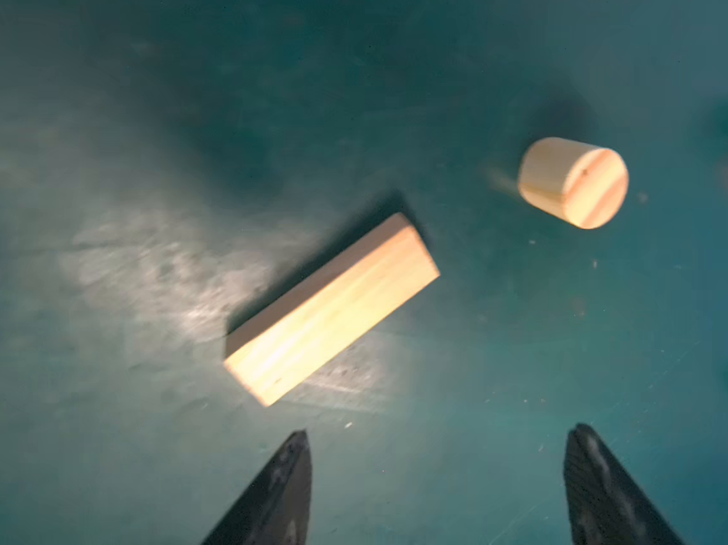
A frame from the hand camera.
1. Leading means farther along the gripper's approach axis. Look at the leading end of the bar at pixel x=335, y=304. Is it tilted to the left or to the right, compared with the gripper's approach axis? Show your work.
Ends: right x=422, y=239; left x=234, y=381
Axis, left to right (right, down, forward): [0.82, -0.57, -0.09]
Fingers: [0.14, -0.58, 0.80]
Result: Right
